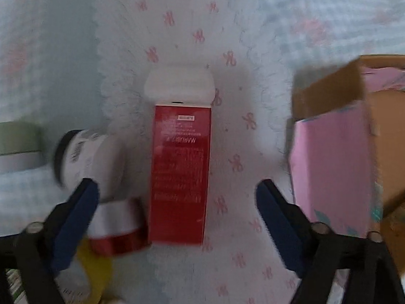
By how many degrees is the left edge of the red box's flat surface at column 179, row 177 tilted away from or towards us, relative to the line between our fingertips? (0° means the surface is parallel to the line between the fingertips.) 1° away from us.
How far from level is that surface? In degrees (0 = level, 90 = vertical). 2°.
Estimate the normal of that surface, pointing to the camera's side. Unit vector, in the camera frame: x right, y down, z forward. (0.11, 0.00, -0.99)
